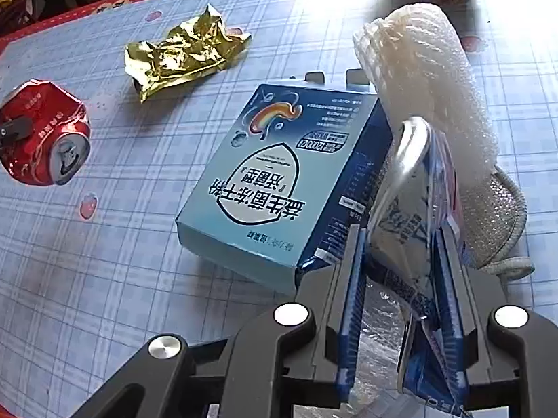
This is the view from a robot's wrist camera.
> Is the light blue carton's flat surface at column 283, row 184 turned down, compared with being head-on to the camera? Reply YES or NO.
NO
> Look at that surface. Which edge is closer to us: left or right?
The right edge.
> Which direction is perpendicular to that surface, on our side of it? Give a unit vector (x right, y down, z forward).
(-0.45, -0.49, -0.75)
